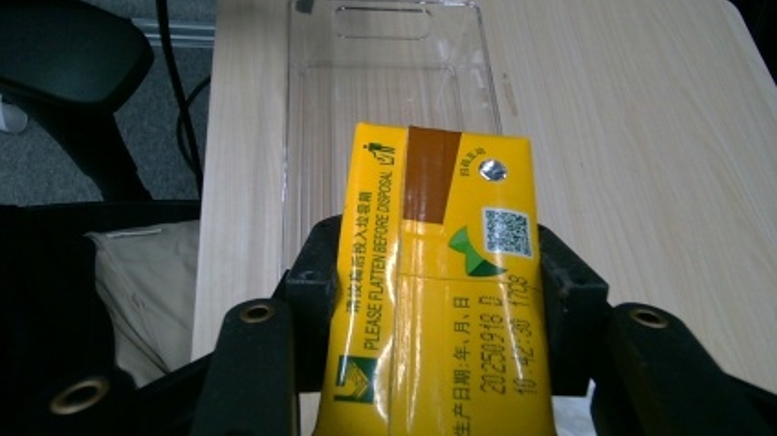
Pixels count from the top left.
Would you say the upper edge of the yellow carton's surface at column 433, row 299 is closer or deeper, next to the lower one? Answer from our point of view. Deeper
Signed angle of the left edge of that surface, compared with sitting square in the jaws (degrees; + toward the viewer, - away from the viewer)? -1
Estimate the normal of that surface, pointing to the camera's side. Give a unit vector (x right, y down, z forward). x=-0.01, y=-0.37, z=-0.93
